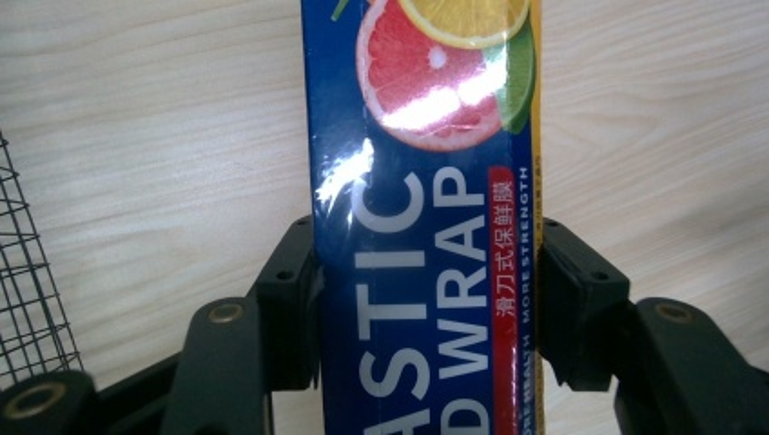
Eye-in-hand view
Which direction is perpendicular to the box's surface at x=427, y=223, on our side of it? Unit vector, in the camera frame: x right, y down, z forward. [-0.03, 0.03, -1.00]
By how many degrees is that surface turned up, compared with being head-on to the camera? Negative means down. -3
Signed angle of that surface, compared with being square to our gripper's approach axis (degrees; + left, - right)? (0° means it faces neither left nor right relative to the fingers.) 2
